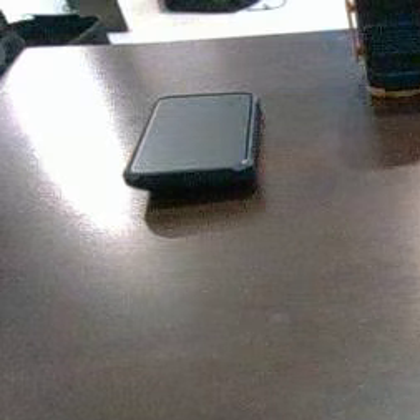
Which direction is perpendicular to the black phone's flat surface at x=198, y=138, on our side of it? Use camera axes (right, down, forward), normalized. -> [-0.24, -0.88, -0.41]
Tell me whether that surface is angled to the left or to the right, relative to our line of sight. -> left
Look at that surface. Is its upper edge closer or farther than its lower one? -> farther
